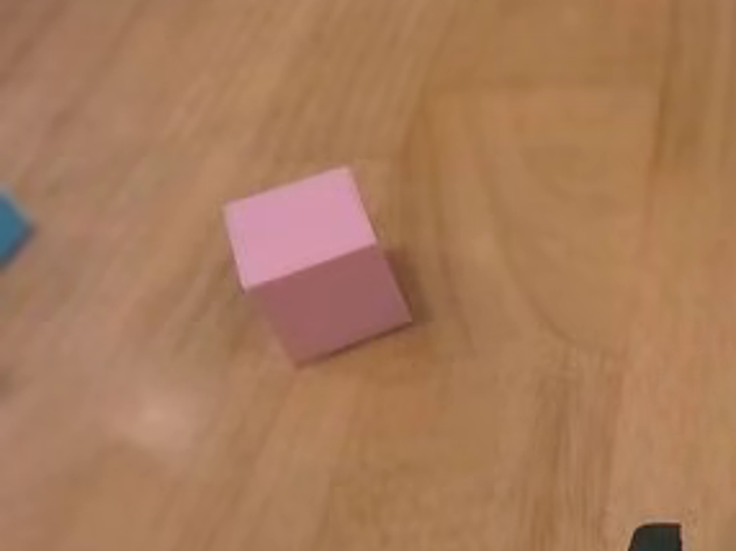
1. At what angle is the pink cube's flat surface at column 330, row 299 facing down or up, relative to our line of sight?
42° down
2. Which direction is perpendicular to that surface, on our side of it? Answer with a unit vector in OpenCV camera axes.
x=0.19, y=0.65, z=-0.74
